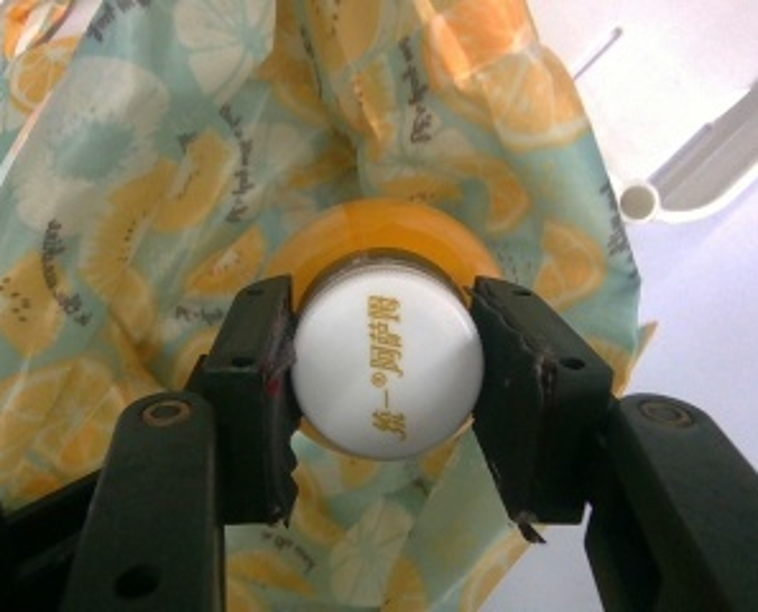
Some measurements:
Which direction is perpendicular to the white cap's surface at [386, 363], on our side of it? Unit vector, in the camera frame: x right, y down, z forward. x=0.02, y=0.18, z=-0.98
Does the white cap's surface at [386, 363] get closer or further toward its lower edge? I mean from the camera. further
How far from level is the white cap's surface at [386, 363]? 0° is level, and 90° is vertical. 5 degrees
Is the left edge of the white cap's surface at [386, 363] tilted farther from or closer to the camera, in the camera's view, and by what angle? 2 degrees closer to the camera
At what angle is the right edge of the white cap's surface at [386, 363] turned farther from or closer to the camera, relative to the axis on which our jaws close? 4 degrees closer to the camera
